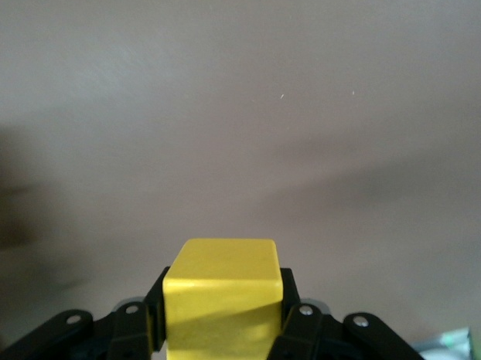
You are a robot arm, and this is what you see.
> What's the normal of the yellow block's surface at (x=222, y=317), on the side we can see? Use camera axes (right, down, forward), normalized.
(-0.06, 0.18, -0.98)
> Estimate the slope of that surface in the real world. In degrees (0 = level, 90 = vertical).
6 degrees
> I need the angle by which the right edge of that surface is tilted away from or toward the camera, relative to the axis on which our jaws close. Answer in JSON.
{"direction": "toward", "degrees": 2}
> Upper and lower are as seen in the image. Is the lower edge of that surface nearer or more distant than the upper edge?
more distant
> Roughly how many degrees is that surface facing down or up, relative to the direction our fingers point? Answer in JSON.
{"direction": "down", "degrees": 3}
